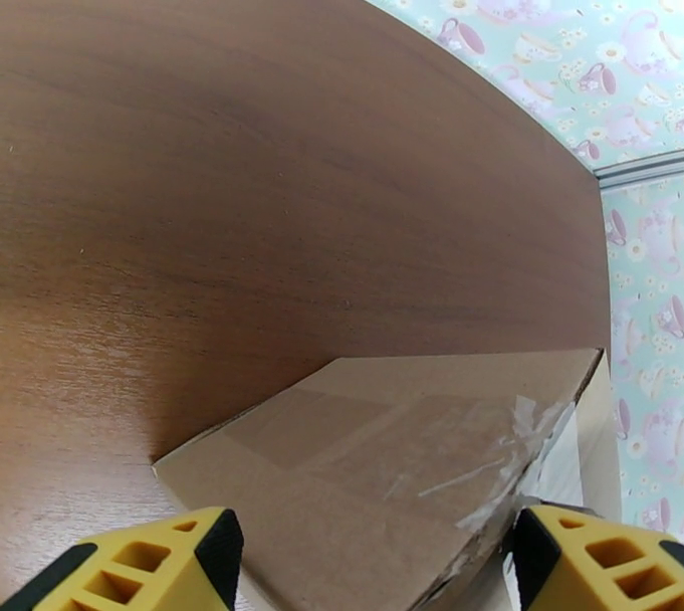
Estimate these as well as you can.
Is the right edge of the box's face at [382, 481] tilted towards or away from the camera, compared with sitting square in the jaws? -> towards the camera
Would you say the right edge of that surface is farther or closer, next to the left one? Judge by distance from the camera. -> closer
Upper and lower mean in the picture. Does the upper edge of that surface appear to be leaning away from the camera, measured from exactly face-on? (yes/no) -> yes
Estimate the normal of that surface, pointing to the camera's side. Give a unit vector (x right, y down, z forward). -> (-0.35, -0.93, -0.14)
